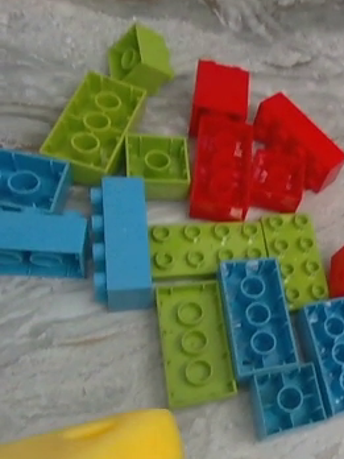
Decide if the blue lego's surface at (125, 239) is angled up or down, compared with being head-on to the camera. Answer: Up
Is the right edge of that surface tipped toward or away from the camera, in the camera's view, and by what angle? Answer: 0 degrees
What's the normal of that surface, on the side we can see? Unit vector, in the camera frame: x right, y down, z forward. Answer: (0.06, -0.47, -0.88)
